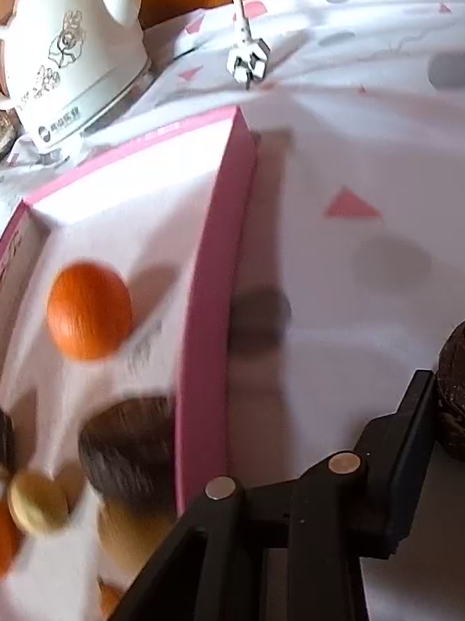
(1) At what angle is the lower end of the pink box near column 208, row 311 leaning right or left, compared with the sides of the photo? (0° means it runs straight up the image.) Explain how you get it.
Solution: Ends: lower column 205, row 513; upper column 254, row 113
Result: 7° left
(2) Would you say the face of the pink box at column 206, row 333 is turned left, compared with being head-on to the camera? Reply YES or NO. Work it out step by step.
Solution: Normal (right, down, forward): x=0.91, y=-0.18, z=-0.38
Result: NO
